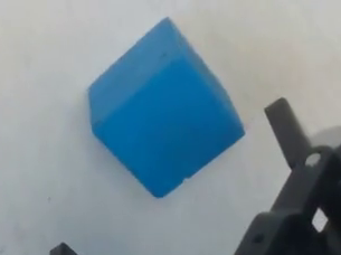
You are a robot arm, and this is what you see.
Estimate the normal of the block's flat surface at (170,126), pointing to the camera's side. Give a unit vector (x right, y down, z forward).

(0.12, 0.43, -0.89)

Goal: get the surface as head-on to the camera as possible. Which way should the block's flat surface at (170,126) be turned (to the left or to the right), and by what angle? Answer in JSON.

{"turn": "left", "degrees": 8}

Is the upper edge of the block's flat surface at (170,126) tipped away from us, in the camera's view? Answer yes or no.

No

